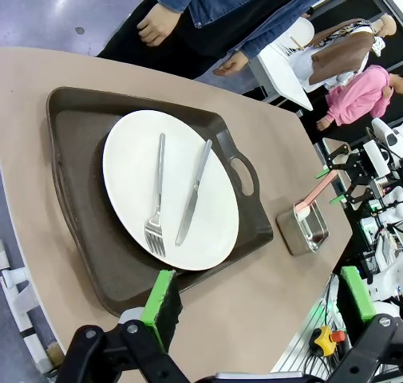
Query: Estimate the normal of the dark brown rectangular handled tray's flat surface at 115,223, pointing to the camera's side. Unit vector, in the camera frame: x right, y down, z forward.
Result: x=0.68, y=-0.38, z=-0.63
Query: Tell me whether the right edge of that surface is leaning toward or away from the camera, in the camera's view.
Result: Away.
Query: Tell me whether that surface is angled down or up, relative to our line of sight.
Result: Up.
